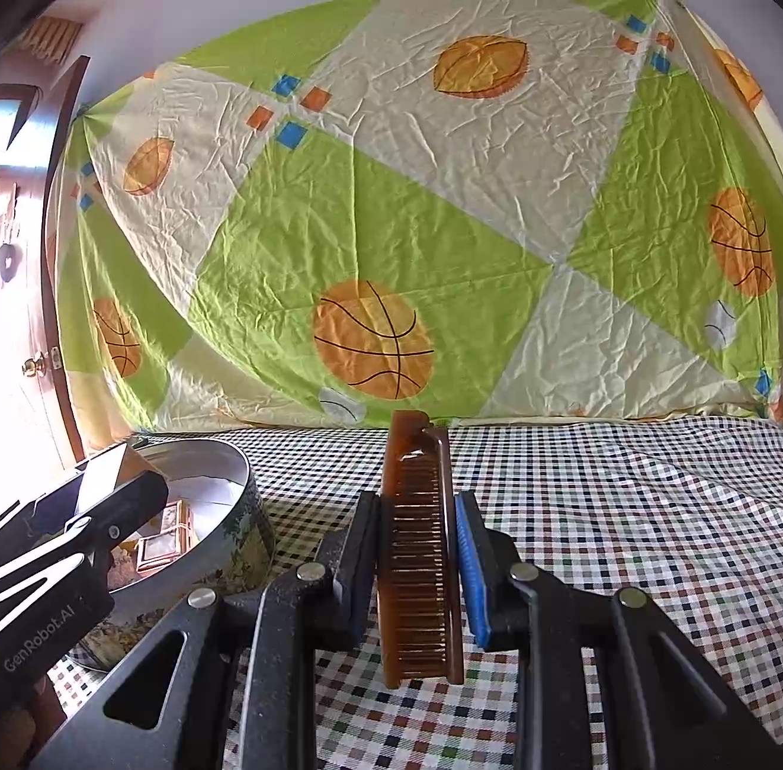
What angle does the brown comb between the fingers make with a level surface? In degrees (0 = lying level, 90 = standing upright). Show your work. Ends: upper x=415, y=410; lower x=421, y=687
Axis, lower to upper (right, down, forward): (0.02, -0.74, 0.67)
Up: (-0.11, -0.96, -0.24)
Result: 34 degrees.
